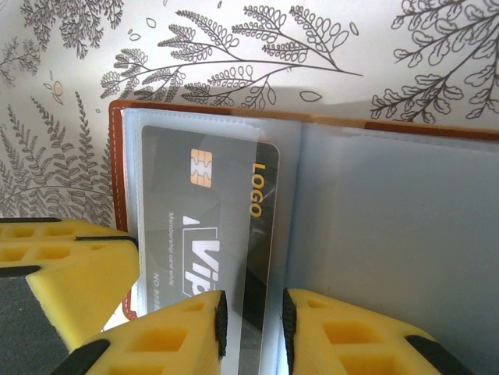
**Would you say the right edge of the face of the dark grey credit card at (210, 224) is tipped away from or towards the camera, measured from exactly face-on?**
towards

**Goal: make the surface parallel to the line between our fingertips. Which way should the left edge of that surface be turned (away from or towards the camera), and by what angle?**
turn it 33° towards the camera

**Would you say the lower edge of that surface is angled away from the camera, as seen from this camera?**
yes

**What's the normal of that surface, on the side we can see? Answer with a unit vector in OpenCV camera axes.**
(-0.54, 0.17, -0.82)

